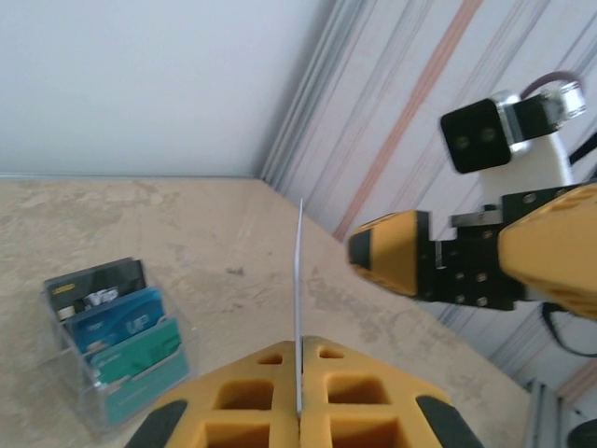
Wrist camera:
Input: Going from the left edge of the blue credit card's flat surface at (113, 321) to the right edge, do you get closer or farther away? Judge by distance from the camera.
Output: Farther away
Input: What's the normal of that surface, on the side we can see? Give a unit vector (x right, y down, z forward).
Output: (0.82, -0.27, -0.51)
